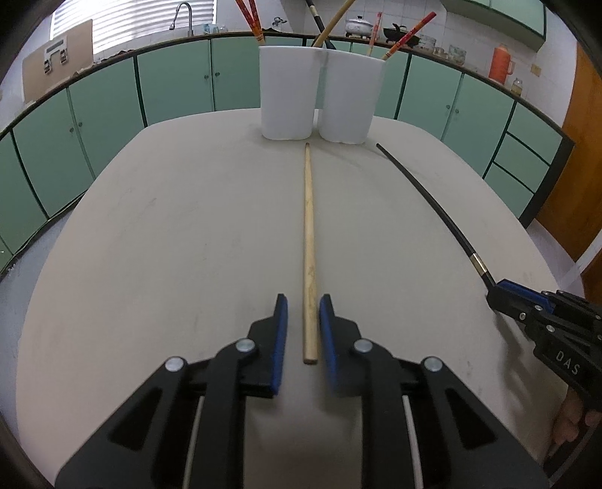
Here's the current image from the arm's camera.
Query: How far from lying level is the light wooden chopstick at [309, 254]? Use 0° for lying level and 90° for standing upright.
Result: 0 deg
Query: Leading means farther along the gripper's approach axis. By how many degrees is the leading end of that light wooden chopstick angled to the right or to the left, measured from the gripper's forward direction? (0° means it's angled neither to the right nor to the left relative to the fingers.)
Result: to the right by 1 deg
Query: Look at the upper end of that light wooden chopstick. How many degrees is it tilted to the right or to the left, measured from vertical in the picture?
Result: to the left by 1 deg
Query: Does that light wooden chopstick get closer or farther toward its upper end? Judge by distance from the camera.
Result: farther
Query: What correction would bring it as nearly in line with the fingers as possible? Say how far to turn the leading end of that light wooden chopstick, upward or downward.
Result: turn it downward by 34 deg
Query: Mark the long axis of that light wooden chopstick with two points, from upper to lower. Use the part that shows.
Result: [307, 143] and [310, 364]
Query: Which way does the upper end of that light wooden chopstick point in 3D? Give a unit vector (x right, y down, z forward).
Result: (0.01, -0.75, 0.66)
